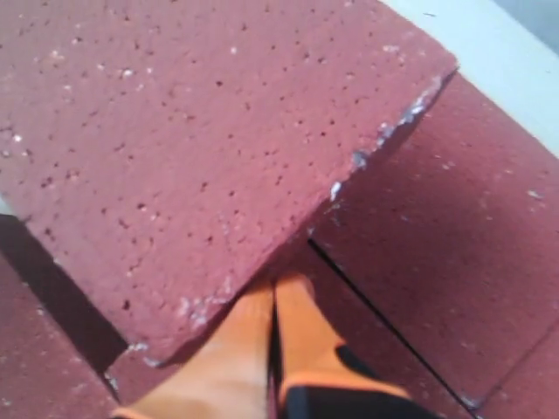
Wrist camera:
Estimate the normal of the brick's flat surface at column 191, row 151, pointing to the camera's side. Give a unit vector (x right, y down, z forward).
x=-0.02, y=-0.17, z=-0.99

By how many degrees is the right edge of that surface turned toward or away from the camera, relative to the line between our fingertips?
3° toward

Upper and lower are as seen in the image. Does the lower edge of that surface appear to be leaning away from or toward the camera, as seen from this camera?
toward

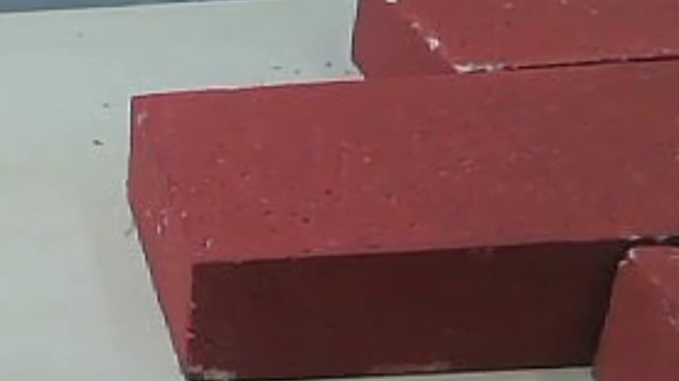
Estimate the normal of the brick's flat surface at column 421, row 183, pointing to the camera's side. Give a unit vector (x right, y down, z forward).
x=0.11, y=-0.86, z=-0.50

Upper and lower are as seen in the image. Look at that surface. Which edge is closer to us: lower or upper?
lower

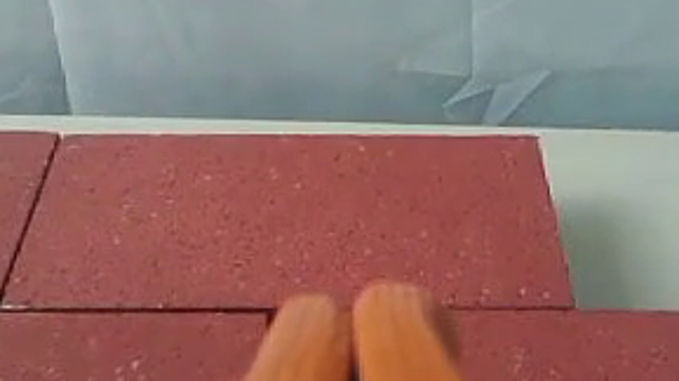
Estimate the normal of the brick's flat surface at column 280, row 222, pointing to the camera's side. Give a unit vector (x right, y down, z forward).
x=0.00, y=-0.78, z=-0.63

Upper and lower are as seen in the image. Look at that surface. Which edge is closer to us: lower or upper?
lower

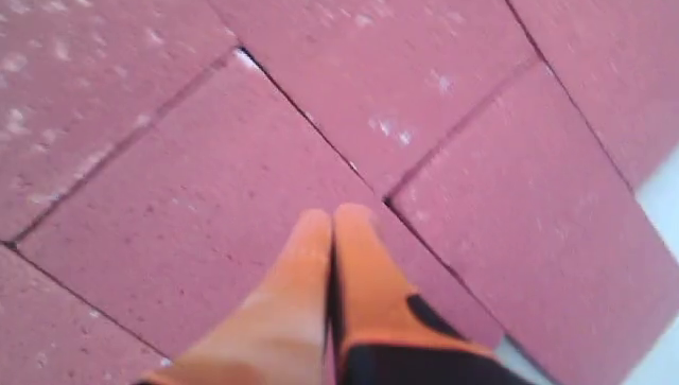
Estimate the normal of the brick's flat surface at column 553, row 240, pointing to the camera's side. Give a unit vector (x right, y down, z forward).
x=0.35, y=0.31, z=-0.88

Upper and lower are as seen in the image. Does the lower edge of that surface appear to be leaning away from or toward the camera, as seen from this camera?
away

